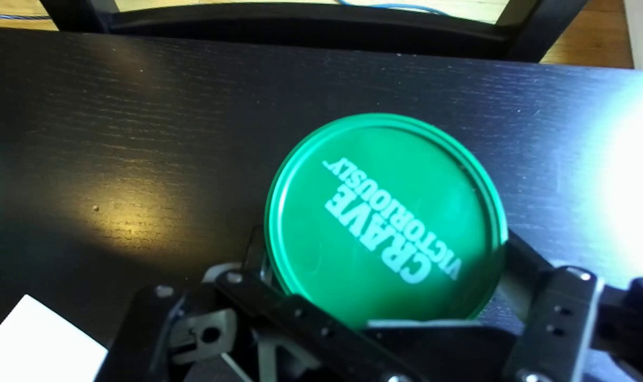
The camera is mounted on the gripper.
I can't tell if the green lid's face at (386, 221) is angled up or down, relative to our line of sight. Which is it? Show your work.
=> Normal (right, down, forward): (0.04, -0.29, -0.96)
Result: up
